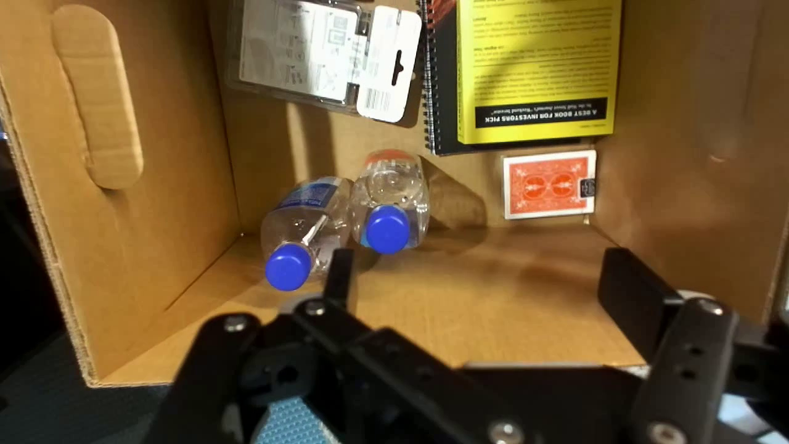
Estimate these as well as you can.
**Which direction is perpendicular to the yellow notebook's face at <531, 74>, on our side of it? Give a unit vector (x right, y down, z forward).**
x=-0.04, y=0.29, z=-0.95

